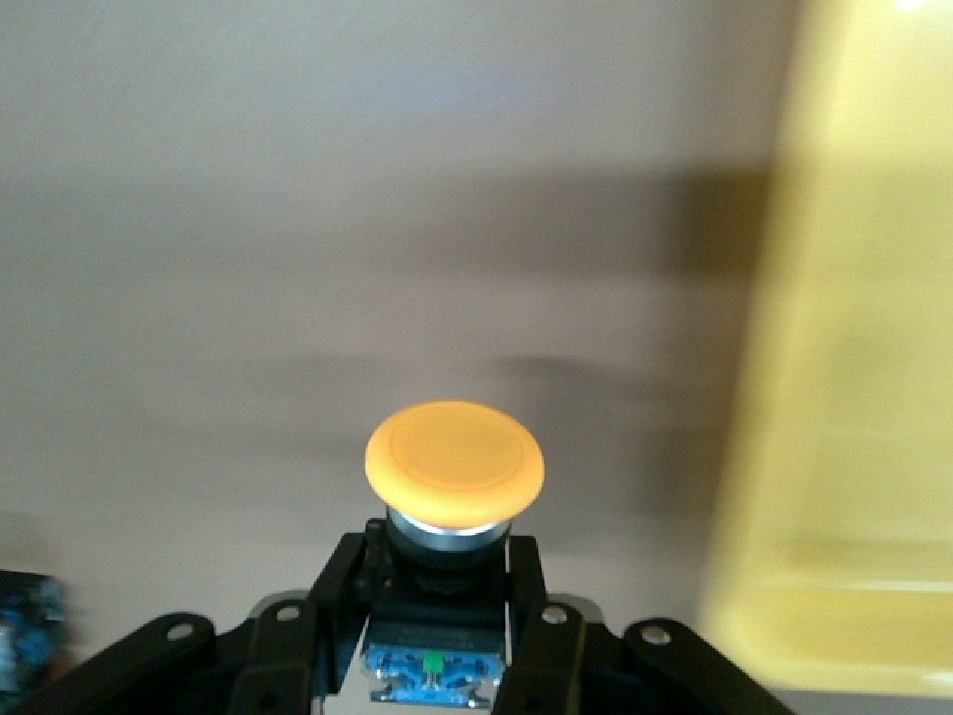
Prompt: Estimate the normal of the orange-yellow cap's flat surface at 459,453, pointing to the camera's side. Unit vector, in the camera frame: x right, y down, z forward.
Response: [0.02, -0.80, -0.60]

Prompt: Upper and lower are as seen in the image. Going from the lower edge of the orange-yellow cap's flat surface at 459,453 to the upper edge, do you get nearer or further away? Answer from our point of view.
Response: Further away

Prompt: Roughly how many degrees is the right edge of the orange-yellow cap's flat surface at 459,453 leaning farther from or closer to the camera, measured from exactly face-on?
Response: 0 deg

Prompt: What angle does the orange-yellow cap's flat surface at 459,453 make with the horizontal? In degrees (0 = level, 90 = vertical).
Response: 77 deg

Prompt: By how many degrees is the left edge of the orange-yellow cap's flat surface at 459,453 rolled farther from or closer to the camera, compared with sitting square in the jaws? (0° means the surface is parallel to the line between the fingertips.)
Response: 2 deg closer to the camera

